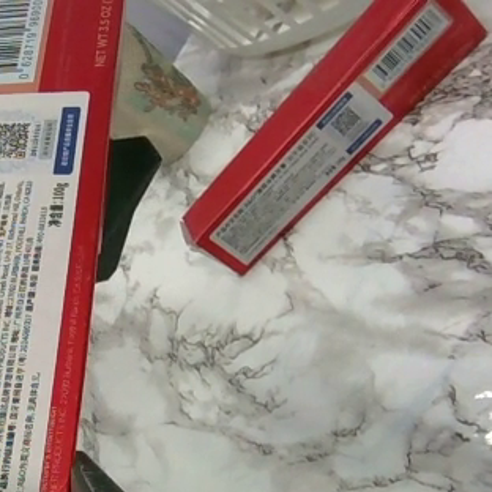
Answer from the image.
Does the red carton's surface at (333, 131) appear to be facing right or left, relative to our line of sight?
Right.
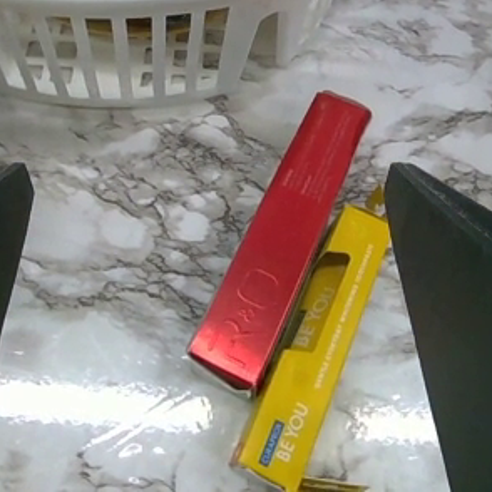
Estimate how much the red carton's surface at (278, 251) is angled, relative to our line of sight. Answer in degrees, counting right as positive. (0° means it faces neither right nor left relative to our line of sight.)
7
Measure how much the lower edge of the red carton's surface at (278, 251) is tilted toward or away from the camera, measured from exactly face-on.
Toward by 17°.
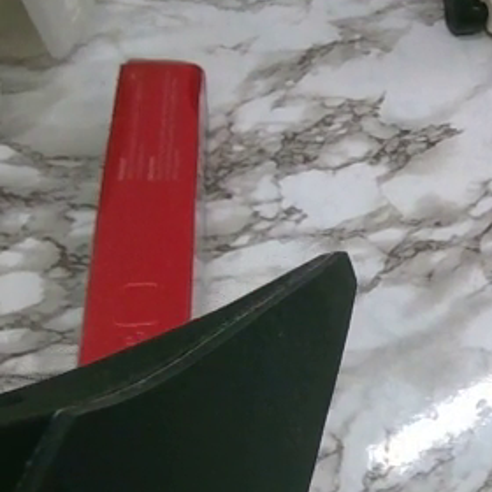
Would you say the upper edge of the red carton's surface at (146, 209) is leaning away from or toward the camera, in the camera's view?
Away.
